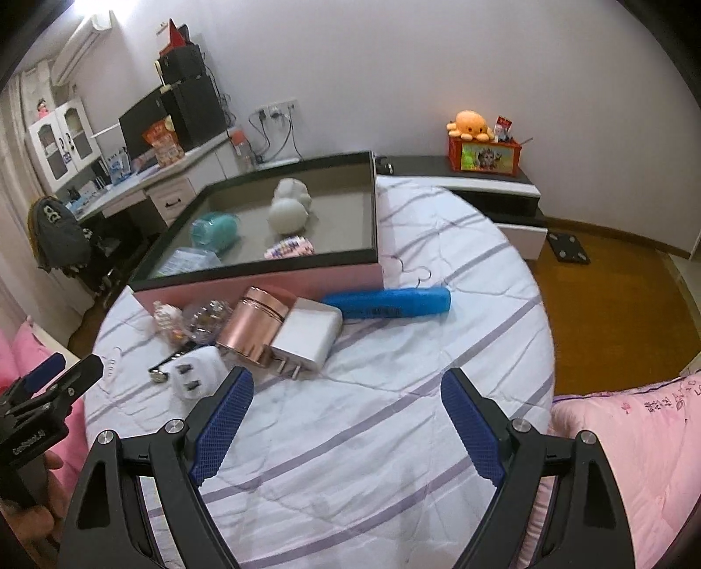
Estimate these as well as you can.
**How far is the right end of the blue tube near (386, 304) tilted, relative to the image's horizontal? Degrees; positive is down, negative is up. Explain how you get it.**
Ends: right (450, 301); left (321, 306)
Result: -2

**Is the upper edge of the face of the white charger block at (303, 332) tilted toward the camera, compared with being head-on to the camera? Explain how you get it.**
Normal (right, down, forward): [-0.07, -0.66, -0.75]
Result: No

